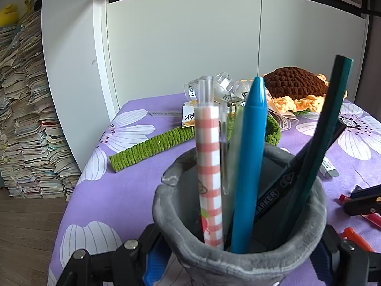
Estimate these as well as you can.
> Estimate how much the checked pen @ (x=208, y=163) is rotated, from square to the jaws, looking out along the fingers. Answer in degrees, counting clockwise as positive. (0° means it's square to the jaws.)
0
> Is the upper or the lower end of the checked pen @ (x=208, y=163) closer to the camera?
upper
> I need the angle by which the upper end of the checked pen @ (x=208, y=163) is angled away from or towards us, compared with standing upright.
23° away
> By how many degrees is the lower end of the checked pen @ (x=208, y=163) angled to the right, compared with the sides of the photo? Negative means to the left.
2
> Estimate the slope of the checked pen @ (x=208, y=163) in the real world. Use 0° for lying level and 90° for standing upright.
67°
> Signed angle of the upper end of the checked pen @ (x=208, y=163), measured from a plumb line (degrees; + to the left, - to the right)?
-3
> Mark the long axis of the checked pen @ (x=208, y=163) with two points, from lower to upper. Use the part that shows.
(x=213, y=249) and (x=208, y=76)
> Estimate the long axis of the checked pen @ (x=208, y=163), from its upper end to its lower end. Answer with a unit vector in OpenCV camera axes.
x=0.04, y=0.98, z=0.18
